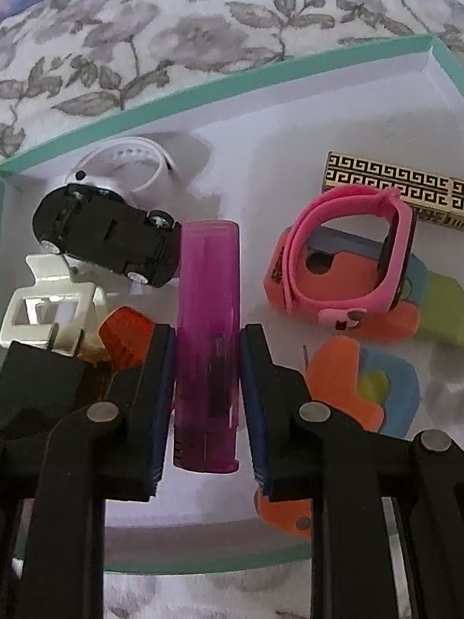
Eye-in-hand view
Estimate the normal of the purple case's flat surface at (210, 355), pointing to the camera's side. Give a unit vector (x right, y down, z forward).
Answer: (-0.02, -0.10, -1.00)
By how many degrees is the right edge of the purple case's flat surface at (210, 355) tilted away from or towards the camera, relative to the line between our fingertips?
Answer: towards by 5 deg
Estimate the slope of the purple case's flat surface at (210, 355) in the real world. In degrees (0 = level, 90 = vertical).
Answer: 12 deg
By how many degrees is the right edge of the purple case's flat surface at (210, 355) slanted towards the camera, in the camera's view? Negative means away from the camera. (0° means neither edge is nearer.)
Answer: 4
